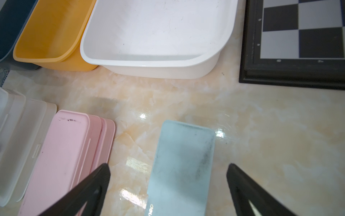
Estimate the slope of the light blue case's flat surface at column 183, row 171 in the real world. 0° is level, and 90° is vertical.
2 degrees.

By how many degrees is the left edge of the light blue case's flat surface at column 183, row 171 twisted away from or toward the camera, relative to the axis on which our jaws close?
Away from the camera by 18 degrees.

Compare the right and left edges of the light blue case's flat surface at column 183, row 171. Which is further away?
The left edge.

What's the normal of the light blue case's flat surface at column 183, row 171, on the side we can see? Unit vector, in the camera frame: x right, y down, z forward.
(-0.29, -0.26, -0.92)

